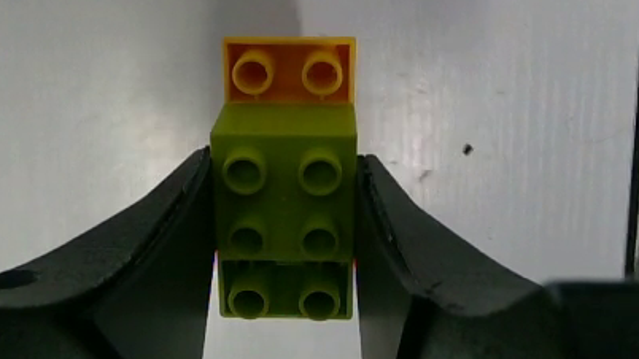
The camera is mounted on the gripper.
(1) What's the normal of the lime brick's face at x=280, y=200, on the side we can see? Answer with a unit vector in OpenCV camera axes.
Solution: [0.01, 0.38, -0.93]
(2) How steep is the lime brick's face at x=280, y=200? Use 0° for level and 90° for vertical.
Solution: 6 degrees
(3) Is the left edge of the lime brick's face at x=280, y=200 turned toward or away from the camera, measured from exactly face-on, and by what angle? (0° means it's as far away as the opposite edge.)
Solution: Away by 3 degrees
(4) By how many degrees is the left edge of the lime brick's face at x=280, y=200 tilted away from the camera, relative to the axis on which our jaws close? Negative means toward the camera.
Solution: 0
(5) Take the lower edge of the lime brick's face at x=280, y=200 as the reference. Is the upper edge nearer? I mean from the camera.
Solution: Yes
